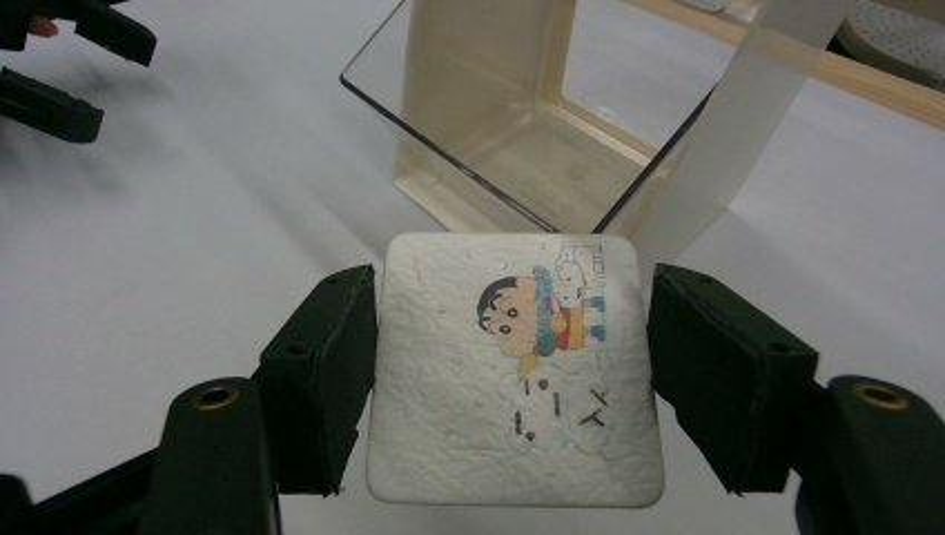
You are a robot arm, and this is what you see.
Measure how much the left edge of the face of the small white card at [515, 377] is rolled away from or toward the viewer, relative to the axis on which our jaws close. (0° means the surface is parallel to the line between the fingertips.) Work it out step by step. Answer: Normal (right, down, forward): x=-0.04, y=-0.39, z=-0.92
Line between the fingertips: x=1.00, y=0.01, z=0.01
Result: Away from the viewer by 3 degrees.
